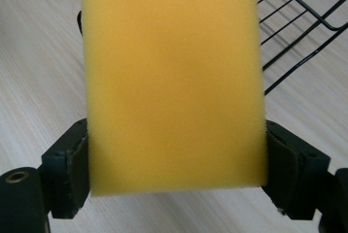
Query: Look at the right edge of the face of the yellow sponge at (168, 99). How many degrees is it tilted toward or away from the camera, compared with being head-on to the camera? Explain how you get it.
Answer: Normal (right, down, forward): (0.08, -0.01, -1.00)
Result: away by 3 degrees
